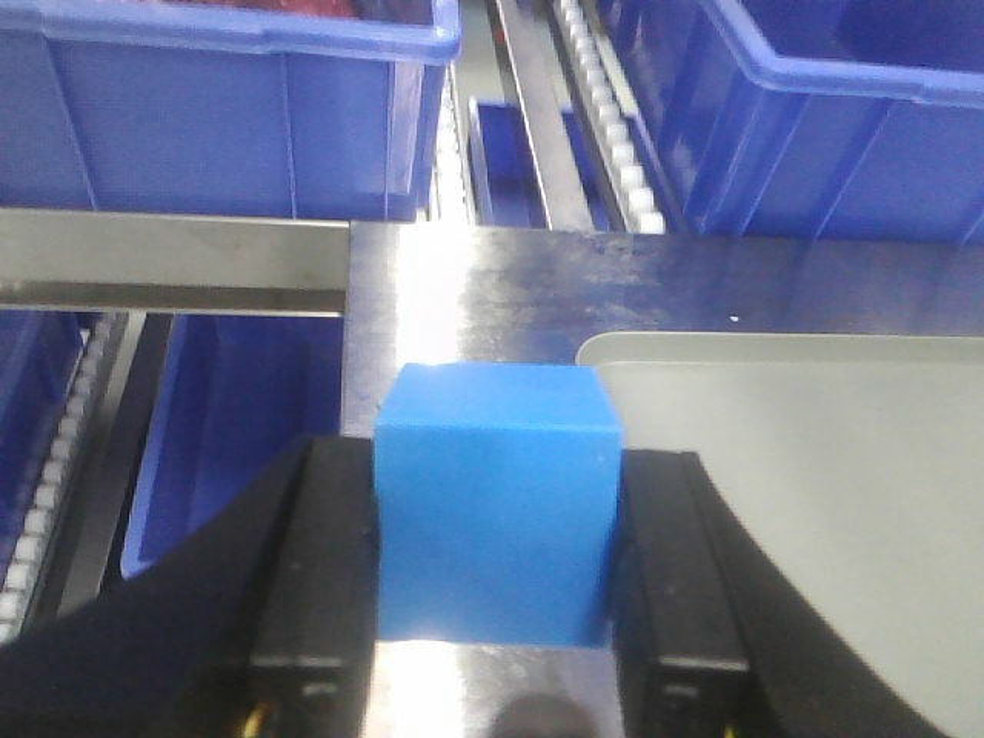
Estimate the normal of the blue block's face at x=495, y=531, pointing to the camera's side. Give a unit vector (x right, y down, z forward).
(0.01, 0.44, -0.90)
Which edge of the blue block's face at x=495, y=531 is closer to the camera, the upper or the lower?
the upper edge
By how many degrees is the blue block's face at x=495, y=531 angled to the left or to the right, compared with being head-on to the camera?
to the right by 1°
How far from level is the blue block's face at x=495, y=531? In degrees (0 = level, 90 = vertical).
74°
